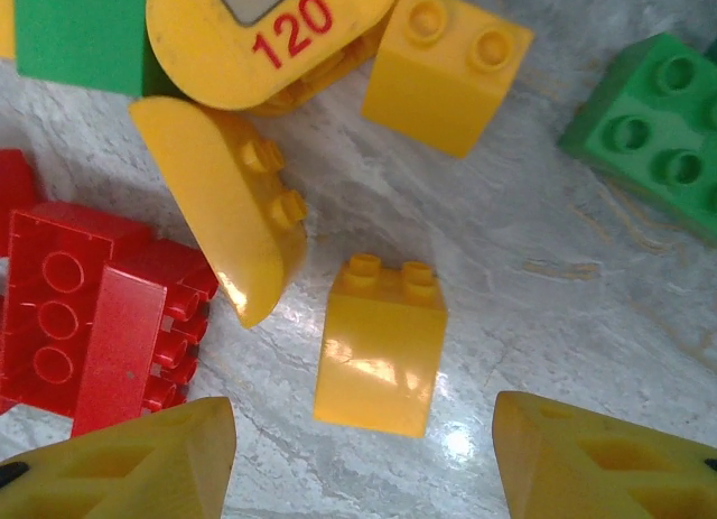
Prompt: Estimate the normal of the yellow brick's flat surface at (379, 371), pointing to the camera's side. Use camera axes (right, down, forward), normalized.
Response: [-0.06, 0.25, -0.97]

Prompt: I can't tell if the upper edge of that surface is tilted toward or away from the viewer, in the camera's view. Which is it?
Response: Toward

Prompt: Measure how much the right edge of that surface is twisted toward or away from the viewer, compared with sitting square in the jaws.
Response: 3 degrees toward

